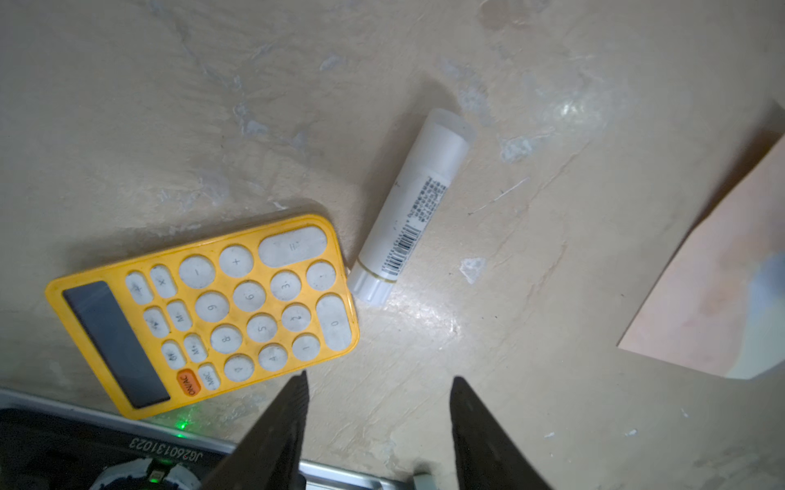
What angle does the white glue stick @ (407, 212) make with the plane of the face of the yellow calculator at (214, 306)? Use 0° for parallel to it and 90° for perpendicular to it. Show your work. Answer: Ends: lower (359, 300); upper (458, 115)
Axis, upper to lower (right, down, forward): (-0.49, 0.85, 0.21)
Other normal: (0.22, 0.33, -0.92)
Result: 1°
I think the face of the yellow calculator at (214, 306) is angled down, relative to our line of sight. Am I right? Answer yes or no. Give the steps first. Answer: Normal (right, down, forward): (0.22, 0.33, -0.92)
Result: yes
